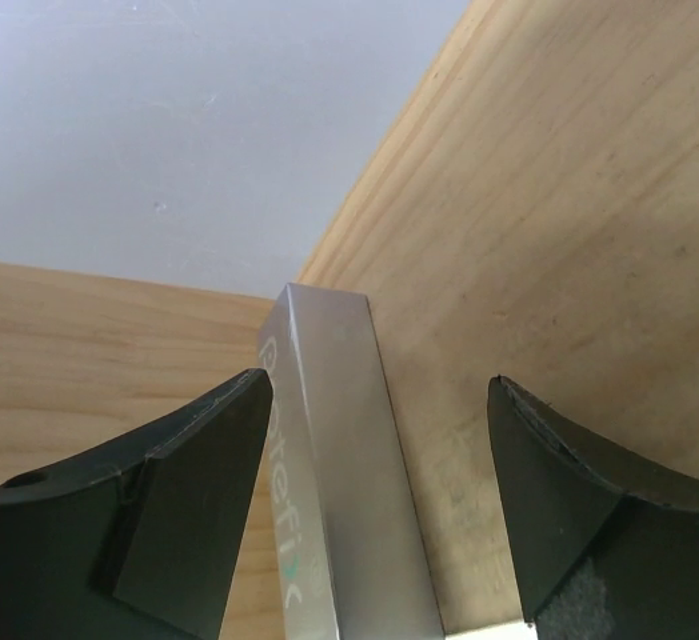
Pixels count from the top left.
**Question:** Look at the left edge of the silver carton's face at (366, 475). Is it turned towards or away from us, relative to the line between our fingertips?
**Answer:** towards

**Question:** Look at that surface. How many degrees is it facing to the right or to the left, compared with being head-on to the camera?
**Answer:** 27 degrees right

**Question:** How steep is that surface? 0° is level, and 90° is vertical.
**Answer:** 88 degrees

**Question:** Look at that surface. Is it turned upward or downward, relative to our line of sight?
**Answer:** up

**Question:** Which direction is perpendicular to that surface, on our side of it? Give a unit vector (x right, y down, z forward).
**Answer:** x=0.41, y=-0.52, z=-0.75

